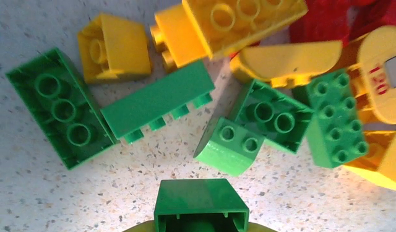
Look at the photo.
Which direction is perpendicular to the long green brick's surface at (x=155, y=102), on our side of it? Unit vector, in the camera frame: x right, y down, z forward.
(0.15, -0.05, -0.99)
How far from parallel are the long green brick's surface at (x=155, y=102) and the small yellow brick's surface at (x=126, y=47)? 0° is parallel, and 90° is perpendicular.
41°
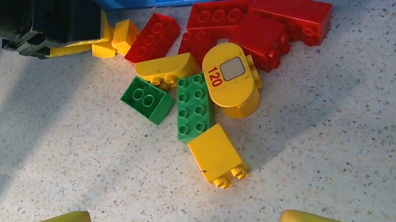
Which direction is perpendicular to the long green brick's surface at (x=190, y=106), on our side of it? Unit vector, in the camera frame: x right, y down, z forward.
(-0.37, -0.36, -0.86)
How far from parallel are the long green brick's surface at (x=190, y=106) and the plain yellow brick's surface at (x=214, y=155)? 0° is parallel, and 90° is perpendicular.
1°
